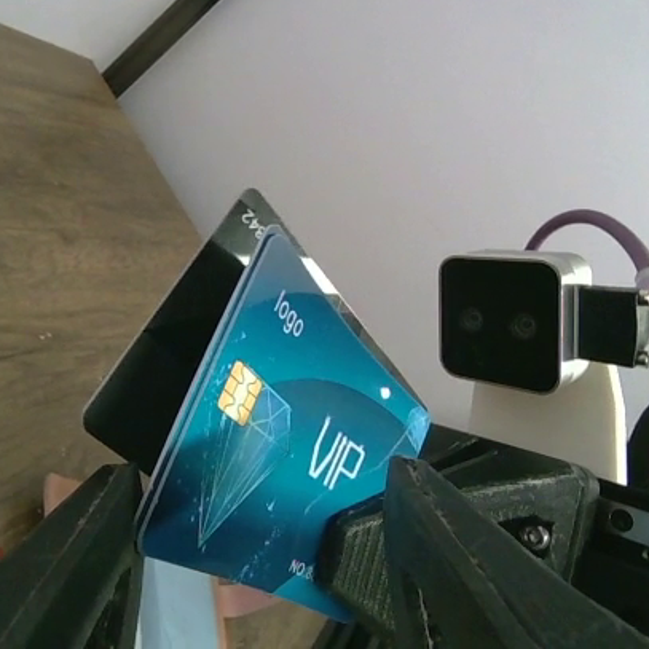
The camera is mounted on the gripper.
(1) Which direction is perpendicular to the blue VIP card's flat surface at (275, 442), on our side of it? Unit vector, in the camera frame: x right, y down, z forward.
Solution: (0.73, 0.15, -0.67)
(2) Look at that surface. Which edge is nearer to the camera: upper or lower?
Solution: upper
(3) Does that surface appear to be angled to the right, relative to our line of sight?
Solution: yes
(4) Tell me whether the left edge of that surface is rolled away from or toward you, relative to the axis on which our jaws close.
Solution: toward
